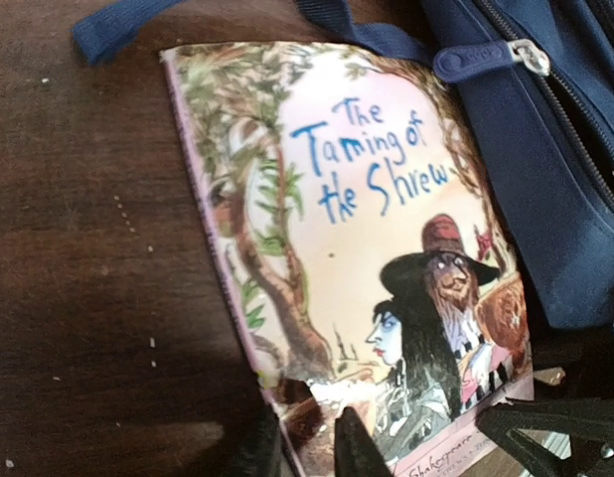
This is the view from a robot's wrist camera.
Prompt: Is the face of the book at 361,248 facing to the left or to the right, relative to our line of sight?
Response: right

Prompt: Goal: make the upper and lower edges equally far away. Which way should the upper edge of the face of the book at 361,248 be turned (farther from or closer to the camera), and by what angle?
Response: turn it 3° closer to the camera

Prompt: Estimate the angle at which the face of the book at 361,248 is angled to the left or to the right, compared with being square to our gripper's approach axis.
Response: 28° right

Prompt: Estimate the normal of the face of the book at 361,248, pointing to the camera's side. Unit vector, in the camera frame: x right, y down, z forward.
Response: [0.43, -0.07, -0.90]

